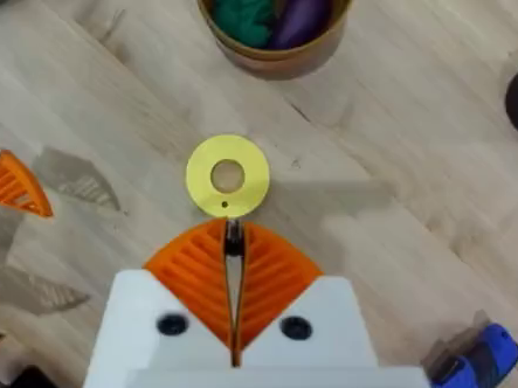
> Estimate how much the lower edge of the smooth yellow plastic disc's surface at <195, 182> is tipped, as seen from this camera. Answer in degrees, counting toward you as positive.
-1
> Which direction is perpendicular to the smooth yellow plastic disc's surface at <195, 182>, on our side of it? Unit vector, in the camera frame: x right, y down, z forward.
[0.06, 0.04, -1.00]
